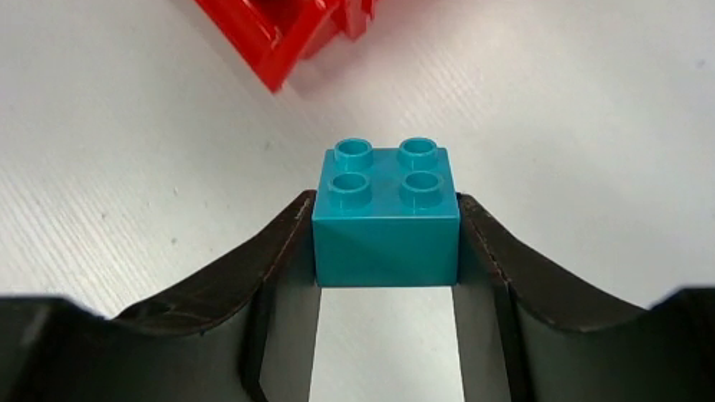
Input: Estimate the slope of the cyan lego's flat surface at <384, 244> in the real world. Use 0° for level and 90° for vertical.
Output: 35 degrees
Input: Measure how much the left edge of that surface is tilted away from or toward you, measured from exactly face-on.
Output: Away by 1 degree
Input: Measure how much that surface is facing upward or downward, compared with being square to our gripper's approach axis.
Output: Up by 23 degrees
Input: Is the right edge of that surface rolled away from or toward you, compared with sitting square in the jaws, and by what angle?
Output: Away by 1 degree
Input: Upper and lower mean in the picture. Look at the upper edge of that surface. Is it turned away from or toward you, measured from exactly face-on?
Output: Toward
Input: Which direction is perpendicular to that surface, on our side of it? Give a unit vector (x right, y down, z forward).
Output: [-0.05, 0.55, -0.84]
